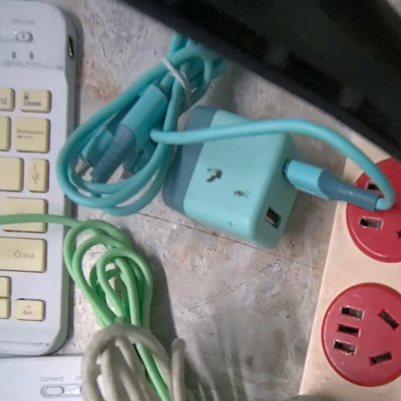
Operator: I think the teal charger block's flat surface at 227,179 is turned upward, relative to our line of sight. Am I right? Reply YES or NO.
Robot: YES
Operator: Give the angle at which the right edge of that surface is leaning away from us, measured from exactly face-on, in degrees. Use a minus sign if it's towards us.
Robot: -24
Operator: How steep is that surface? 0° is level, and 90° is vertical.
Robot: 11 degrees
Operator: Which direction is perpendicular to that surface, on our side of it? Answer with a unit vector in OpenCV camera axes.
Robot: (-0.44, -0.33, -0.84)
